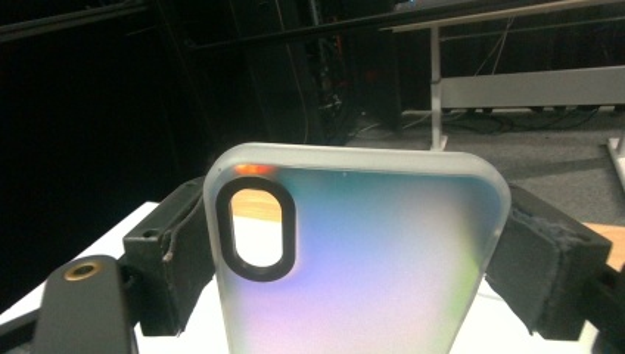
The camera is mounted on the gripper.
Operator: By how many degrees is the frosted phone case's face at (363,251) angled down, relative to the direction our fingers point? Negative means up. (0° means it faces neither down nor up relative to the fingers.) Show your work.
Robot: Normal (right, down, forward): [-0.03, 0.42, -0.91]
Fingers: [-0.01, -0.31, 0.95]
Result: 7
